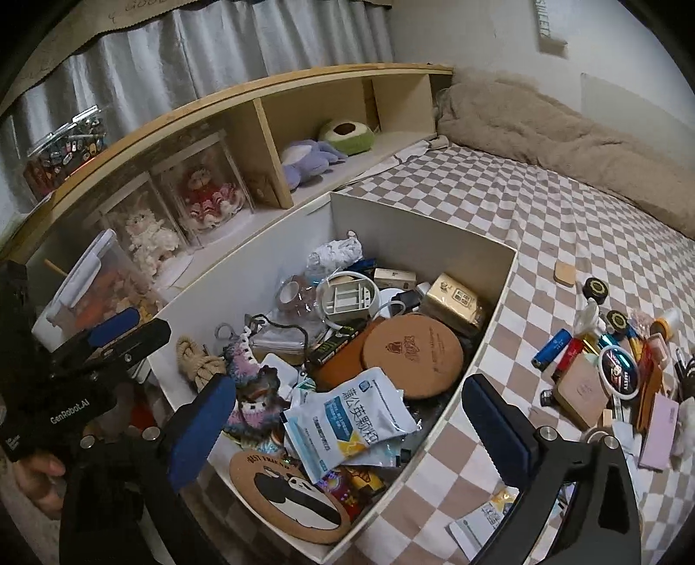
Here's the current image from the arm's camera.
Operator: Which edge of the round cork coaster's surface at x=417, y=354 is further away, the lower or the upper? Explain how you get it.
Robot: Normal (right, down, forward): [-0.07, -0.76, -0.64]
Result: Upper
